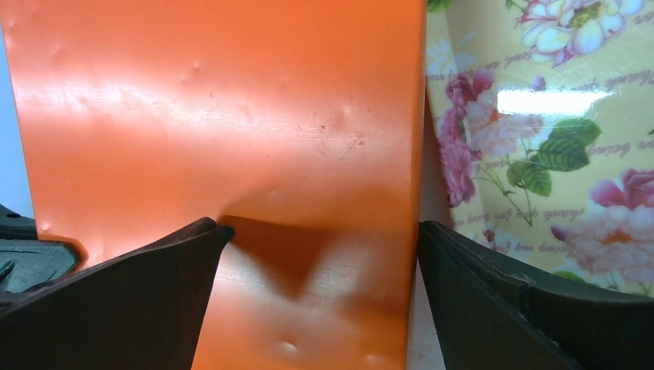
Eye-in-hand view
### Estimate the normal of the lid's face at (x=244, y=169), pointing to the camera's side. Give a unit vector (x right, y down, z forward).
(-0.28, 0.15, -0.95)

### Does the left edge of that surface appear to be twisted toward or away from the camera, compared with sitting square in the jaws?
Away

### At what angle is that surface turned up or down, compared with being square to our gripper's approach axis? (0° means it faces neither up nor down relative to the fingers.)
41 degrees up

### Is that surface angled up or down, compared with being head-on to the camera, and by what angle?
7 degrees down

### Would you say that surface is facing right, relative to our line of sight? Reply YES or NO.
NO

